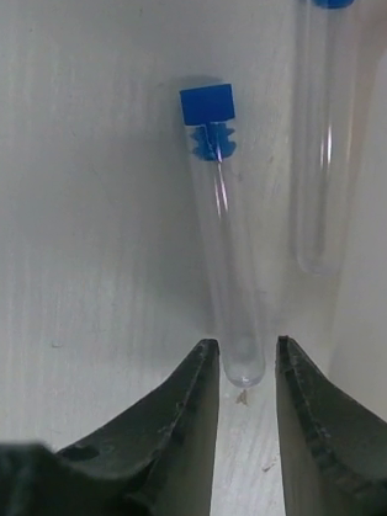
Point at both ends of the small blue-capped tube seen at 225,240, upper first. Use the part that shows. 200,87 and 250,387
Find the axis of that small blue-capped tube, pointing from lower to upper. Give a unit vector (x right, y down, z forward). [-0.18, -0.92, -0.36]
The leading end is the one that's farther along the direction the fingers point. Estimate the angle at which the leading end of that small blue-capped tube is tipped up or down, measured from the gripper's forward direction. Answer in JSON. {"direction": "up", "degrees": 65}
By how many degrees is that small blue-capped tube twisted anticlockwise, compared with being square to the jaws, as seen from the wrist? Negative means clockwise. 8
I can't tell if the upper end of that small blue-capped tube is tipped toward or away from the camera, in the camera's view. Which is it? toward
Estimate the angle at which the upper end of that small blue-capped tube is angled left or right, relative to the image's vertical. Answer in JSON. {"direction": "left", "degrees": 9}
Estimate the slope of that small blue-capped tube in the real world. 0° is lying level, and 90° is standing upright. 3 degrees
